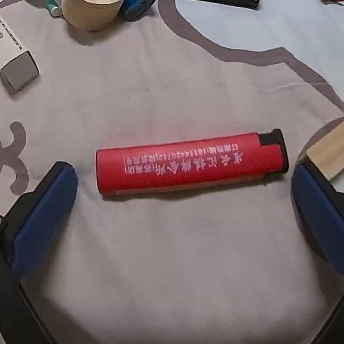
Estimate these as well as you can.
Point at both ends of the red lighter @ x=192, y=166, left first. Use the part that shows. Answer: x=96, y=175 and x=287, y=150
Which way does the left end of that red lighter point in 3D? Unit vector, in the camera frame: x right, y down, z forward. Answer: x=-0.99, y=0.12, z=-0.01
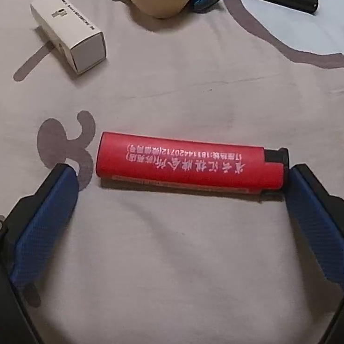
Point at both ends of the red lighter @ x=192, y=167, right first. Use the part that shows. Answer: x=288, y=175 and x=97, y=153
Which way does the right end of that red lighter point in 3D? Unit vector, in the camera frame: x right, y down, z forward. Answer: x=0.99, y=0.13, z=0.02
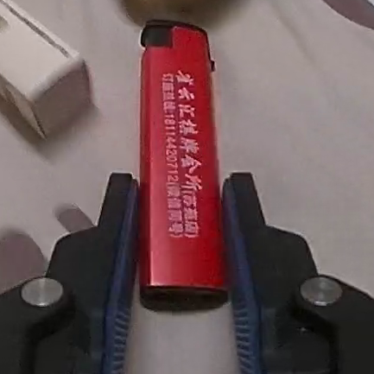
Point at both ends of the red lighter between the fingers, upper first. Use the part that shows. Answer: x=174, y=20 and x=183, y=307
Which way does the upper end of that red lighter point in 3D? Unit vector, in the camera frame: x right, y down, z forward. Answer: x=-0.04, y=-0.89, z=0.46
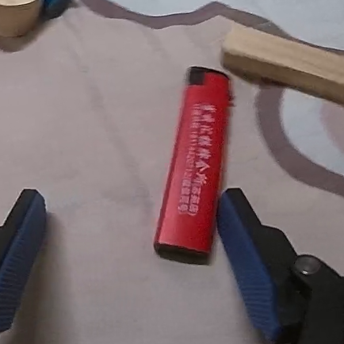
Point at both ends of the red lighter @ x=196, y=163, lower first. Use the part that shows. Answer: x=177, y=258 and x=210, y=68
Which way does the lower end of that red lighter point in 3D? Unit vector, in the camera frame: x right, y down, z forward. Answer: x=-0.19, y=0.89, z=-0.42
